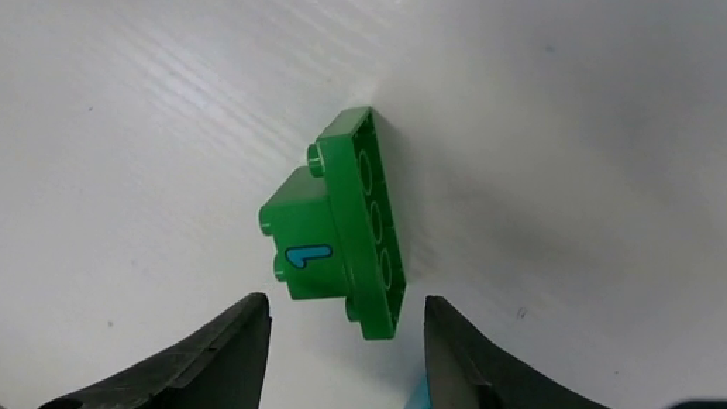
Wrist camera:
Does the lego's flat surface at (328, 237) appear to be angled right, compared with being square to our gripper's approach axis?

no

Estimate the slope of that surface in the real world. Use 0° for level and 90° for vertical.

4 degrees

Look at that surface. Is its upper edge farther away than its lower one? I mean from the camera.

no

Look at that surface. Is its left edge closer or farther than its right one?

farther

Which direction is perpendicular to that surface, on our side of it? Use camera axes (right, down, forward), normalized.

(-0.23, 0.35, -0.91)

